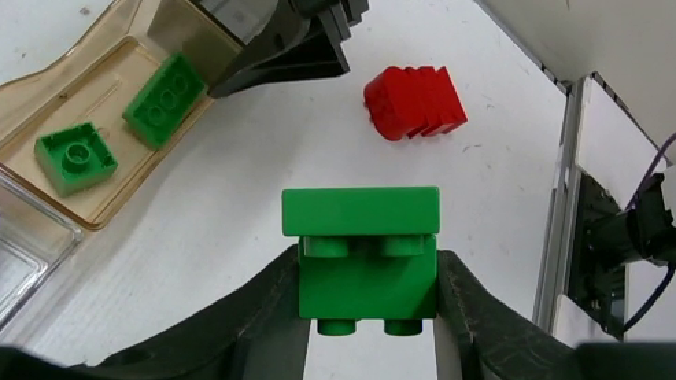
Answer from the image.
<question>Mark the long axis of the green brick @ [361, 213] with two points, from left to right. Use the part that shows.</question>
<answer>[282, 212] and [439, 214]</answer>
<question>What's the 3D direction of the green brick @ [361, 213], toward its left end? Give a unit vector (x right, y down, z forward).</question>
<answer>x=-0.99, y=-0.01, z=0.15</answer>
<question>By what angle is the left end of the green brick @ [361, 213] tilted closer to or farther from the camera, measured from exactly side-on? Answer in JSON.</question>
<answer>{"direction": "farther", "degrees": 6}</answer>
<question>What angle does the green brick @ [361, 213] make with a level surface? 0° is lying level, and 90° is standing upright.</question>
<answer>40°</answer>
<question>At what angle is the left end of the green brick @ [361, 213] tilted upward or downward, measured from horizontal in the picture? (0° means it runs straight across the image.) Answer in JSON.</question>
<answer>{"direction": "up", "degrees": 1}</answer>
